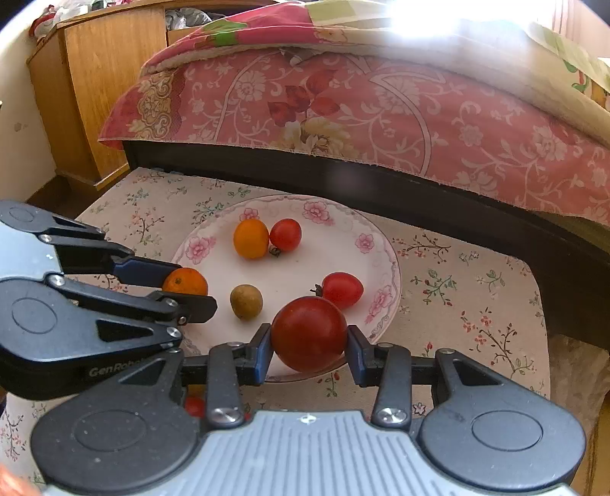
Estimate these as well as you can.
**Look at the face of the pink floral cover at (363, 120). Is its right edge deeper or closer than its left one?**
closer

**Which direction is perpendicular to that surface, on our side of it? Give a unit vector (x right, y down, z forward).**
[-0.38, 0.35, -0.85]

